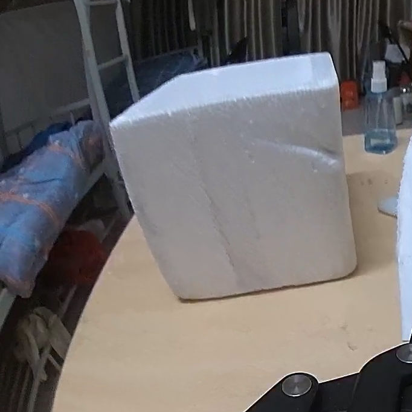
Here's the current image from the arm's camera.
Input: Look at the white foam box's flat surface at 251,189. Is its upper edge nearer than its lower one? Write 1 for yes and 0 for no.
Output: 1
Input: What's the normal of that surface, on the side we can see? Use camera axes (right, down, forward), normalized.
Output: [-0.22, 0.50, -0.84]
